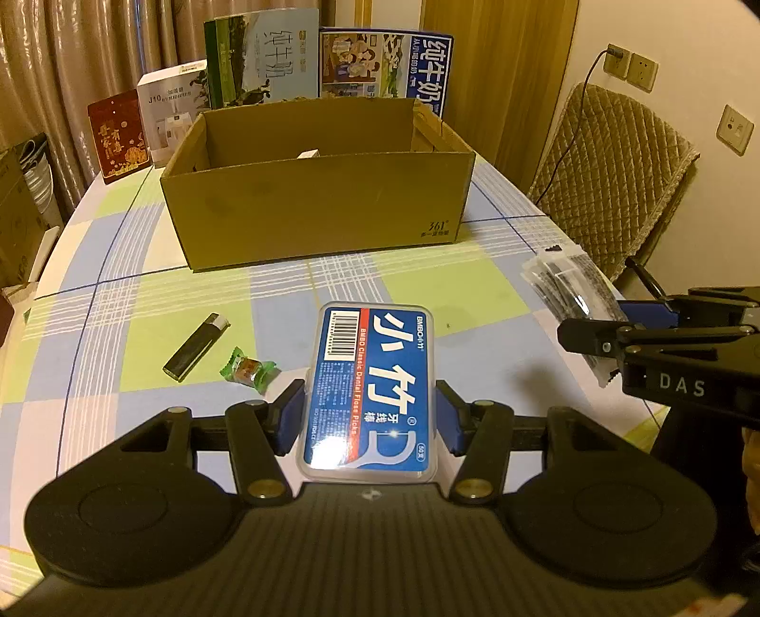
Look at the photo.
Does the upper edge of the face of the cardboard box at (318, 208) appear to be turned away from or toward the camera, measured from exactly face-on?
Toward the camera
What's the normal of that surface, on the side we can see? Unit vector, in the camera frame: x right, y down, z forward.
[0.23, 0.76, -0.61]
